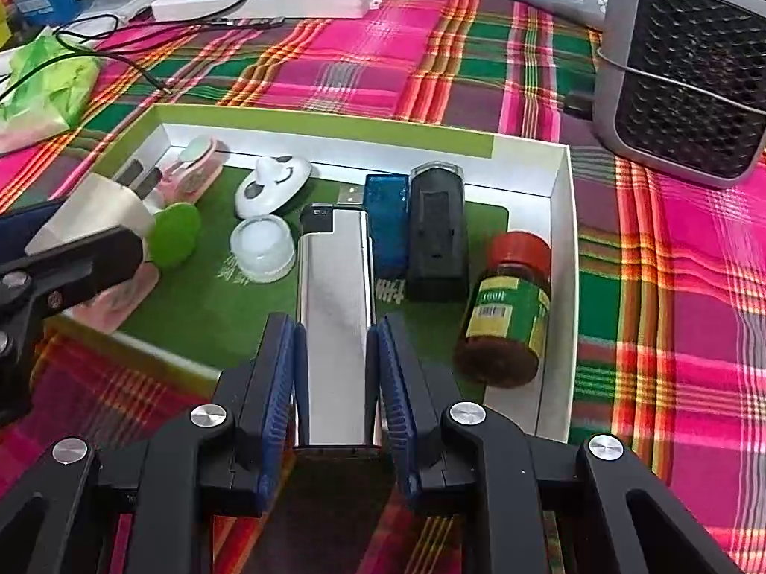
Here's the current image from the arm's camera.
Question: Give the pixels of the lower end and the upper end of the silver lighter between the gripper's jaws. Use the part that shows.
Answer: x=337, y=453 and x=334, y=203

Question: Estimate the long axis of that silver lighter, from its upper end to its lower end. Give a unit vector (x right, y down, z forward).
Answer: (0.06, 0.90, -0.43)

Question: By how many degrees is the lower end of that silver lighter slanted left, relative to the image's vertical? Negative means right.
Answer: -1

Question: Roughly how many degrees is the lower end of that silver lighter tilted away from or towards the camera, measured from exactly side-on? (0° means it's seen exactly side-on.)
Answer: Towards by 22°

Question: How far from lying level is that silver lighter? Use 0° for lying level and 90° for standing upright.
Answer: 9°

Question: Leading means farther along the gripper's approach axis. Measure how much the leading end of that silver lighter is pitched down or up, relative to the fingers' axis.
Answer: Up by 40°

